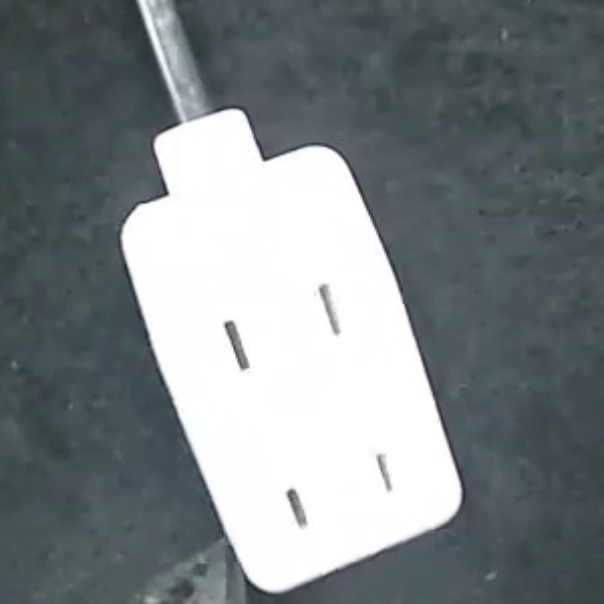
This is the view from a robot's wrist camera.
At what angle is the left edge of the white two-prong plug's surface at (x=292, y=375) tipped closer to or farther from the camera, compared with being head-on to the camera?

9° closer to the camera

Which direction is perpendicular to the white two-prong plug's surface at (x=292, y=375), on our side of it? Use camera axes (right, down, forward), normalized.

(0.16, -0.01, -0.99)

